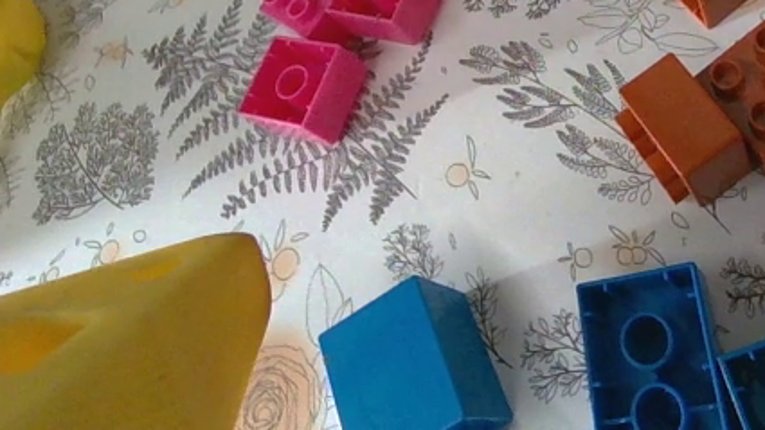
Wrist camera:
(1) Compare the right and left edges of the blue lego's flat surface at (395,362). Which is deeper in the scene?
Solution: the left edge
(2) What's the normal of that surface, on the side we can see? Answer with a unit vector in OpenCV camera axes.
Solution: [-0.52, -0.27, -0.81]
